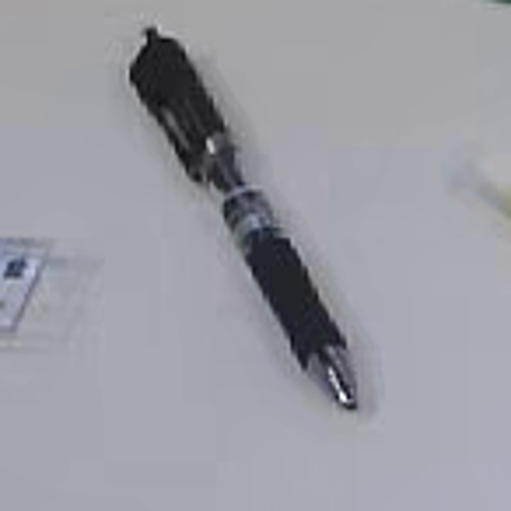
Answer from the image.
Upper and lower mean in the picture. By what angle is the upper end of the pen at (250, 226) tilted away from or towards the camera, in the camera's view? 46° away.
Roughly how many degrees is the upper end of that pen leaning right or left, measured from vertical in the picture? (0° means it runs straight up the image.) 30° left.
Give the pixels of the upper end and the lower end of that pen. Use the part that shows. (139, 33) and (355, 407)
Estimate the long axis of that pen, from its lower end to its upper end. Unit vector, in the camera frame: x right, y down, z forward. x=-0.33, y=-0.63, z=0.70
